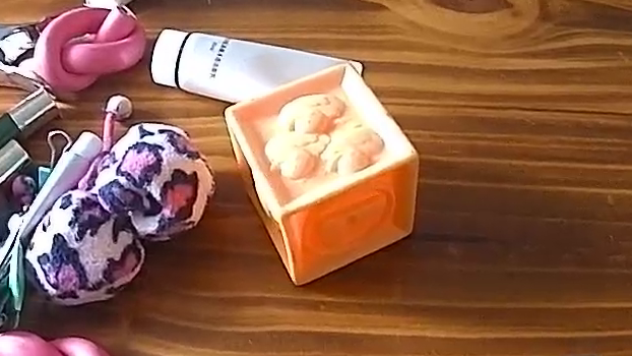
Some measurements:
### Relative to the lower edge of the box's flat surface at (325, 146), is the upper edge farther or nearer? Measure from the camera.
farther

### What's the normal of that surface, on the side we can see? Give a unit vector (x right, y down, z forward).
[-0.07, -0.59, -0.81]

